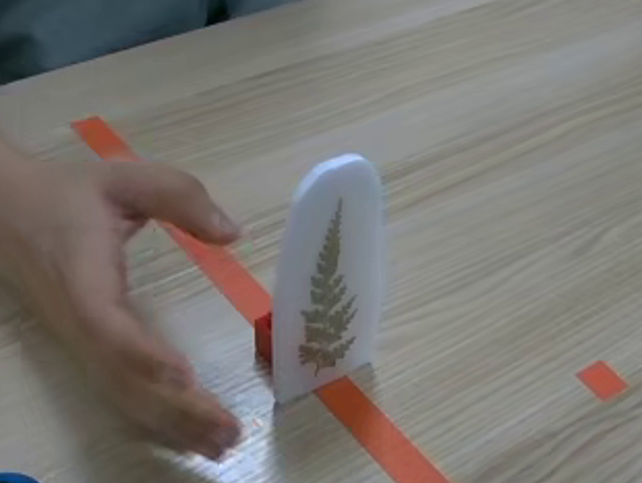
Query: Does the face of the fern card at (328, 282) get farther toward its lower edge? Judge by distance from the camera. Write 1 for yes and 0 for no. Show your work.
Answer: Normal (right, down, forward): (0.54, 0.56, -0.63)
Result: 1
